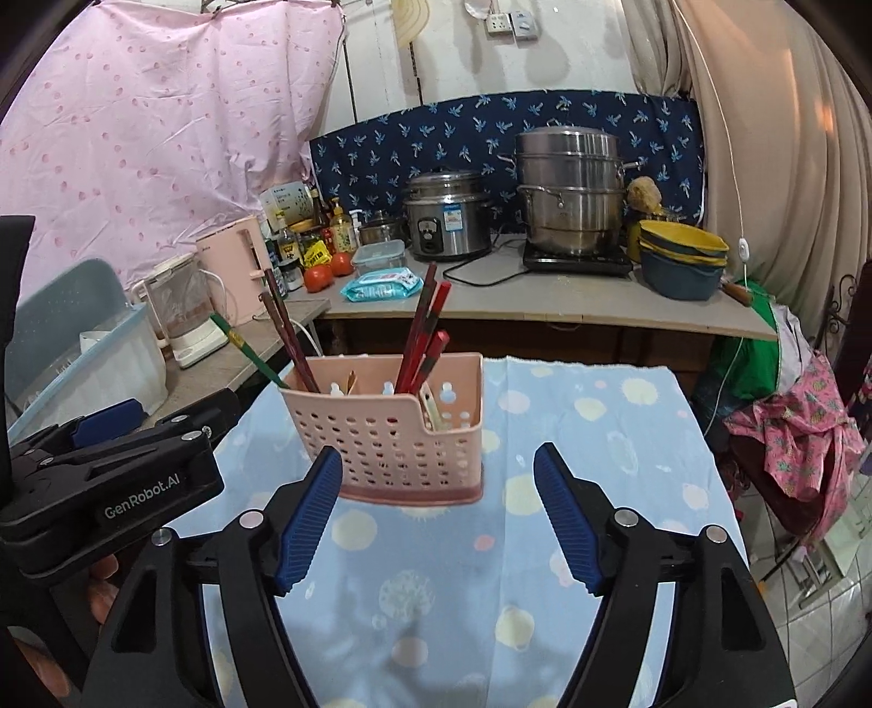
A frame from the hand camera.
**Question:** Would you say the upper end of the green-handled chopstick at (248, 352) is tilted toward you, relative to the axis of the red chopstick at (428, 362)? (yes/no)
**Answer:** no

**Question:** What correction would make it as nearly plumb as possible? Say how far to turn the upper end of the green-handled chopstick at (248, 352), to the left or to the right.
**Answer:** turn it 20° to the right

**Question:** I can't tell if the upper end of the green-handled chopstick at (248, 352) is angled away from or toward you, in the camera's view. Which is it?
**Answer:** toward me

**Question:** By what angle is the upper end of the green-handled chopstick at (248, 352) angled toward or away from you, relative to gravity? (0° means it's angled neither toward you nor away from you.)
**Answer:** 0°

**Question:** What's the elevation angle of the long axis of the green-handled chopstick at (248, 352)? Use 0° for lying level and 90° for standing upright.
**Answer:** 70°

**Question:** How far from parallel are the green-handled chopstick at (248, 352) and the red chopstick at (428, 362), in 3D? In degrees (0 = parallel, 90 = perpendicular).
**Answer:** 40°

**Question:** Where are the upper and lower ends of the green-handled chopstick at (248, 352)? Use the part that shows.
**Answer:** (212, 312) and (287, 390)

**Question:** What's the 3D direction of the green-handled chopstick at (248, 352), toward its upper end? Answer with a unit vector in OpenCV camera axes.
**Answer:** (-0.36, -0.65, -0.67)

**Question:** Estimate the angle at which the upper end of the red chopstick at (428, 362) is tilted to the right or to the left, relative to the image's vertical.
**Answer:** 28° to the right

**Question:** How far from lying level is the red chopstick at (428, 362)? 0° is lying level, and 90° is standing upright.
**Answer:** 59°

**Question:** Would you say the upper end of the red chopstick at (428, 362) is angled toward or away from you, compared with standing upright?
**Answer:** toward me

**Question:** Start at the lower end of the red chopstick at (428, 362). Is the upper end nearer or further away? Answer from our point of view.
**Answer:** nearer

